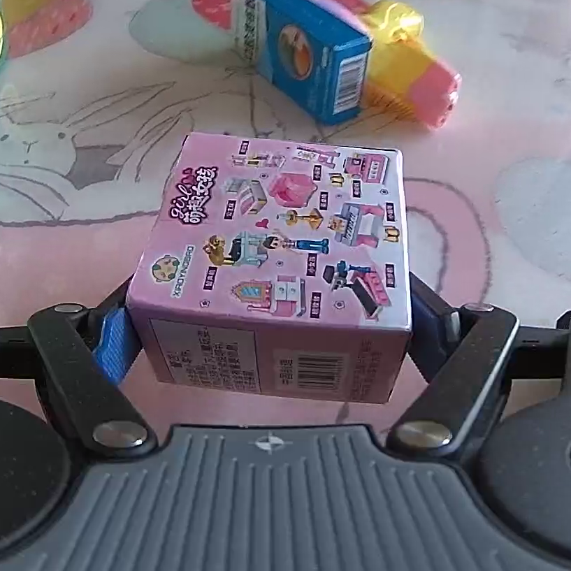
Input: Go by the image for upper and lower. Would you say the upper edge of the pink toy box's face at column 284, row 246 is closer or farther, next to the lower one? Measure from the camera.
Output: farther
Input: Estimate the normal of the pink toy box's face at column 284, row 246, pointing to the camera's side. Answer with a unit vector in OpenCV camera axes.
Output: (0.02, -0.55, -0.84)
